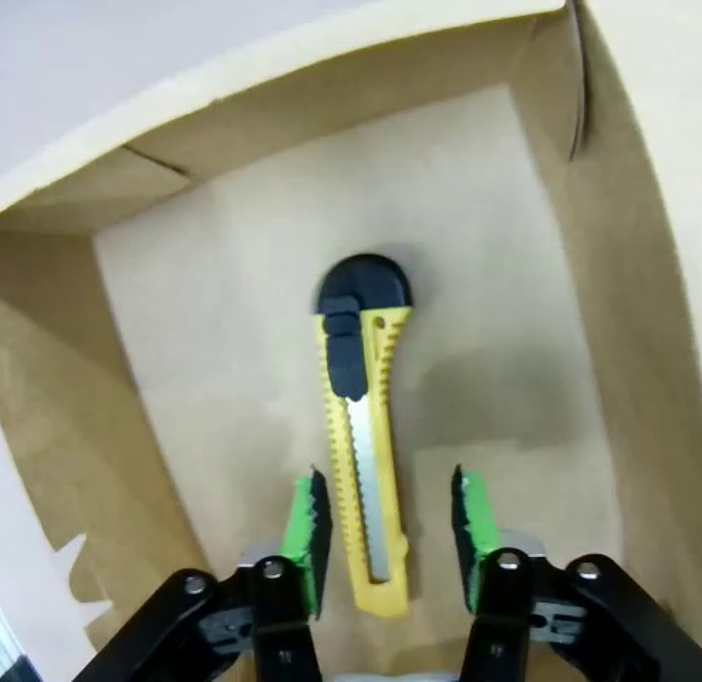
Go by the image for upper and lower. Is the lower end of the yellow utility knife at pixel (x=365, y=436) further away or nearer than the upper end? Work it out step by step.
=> Ends: lower (x=380, y=617); upper (x=352, y=255)
Axis, upper to lower (right, down, forward): (0.07, 0.99, 0.15)
Result: Further away
